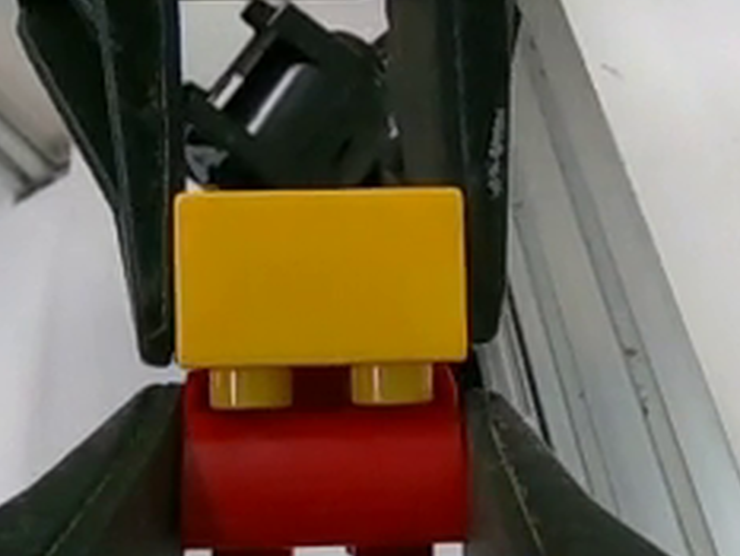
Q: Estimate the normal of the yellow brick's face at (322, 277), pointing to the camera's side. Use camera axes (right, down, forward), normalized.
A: (0.07, -0.07, -0.99)
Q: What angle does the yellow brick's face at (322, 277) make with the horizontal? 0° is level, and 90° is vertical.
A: 51 degrees
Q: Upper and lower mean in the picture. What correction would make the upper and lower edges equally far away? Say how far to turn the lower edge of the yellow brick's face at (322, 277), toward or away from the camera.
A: Turn it away from the camera by 4 degrees
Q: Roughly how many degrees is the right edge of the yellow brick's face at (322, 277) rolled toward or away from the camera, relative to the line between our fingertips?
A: Away by 5 degrees
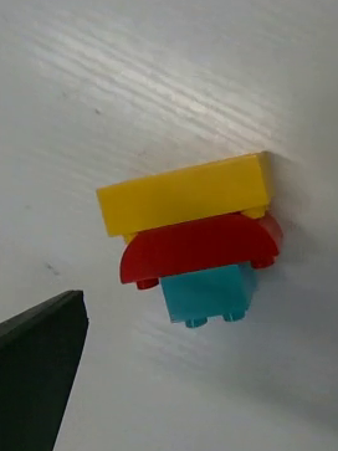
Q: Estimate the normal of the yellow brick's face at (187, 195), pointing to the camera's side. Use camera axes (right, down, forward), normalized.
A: (-0.29, 0.15, -0.95)
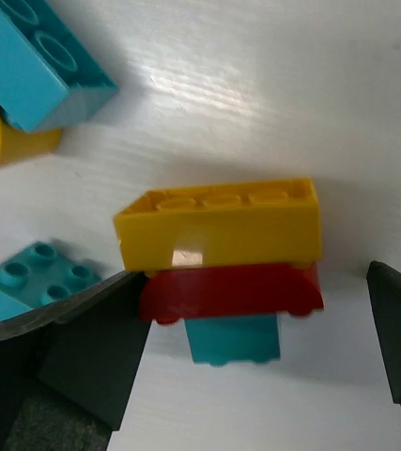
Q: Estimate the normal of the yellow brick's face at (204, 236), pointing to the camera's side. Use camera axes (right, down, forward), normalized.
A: (-0.24, 0.35, -0.91)
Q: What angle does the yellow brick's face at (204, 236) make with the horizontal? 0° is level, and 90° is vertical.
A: 1 degree
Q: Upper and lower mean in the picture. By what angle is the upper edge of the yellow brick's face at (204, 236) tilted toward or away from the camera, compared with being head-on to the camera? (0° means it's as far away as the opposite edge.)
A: Toward by 23 degrees
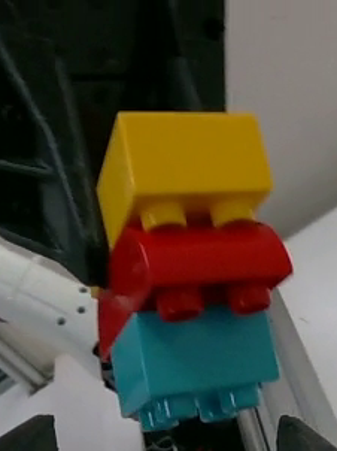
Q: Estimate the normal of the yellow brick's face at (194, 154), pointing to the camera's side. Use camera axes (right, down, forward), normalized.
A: (0.26, -0.46, -0.85)
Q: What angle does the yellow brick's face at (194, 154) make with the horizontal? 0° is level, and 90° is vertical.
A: 59 degrees
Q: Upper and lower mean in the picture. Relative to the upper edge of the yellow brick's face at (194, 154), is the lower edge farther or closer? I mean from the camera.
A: Closer
